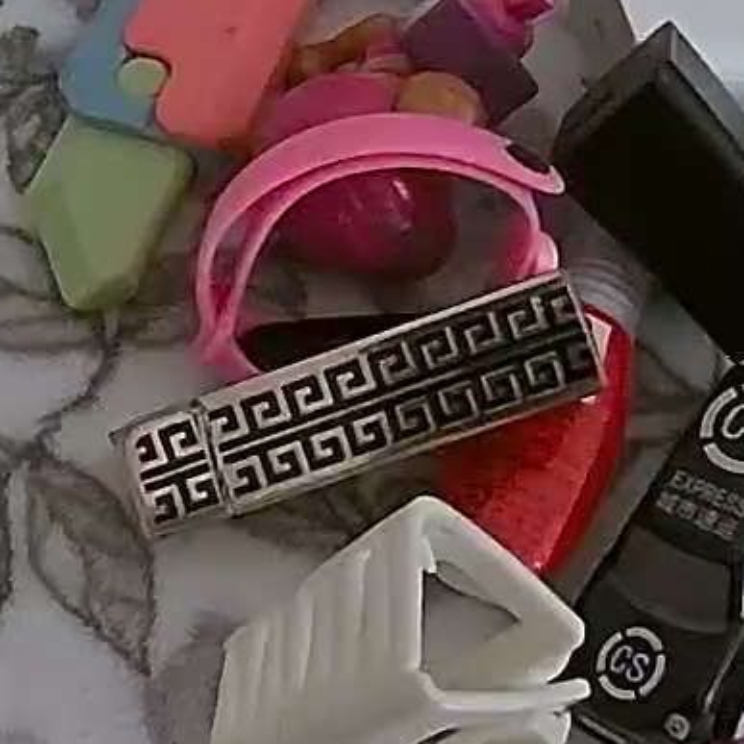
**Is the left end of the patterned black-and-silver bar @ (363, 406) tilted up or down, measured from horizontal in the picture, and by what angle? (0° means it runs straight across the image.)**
down by 20 degrees

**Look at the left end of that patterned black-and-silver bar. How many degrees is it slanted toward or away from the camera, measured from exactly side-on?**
away by 7 degrees

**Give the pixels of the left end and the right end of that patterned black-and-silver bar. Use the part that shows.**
(129, 490) and (595, 322)

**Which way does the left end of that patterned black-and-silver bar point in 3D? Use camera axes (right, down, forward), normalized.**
[-0.93, 0.34, 0.10]

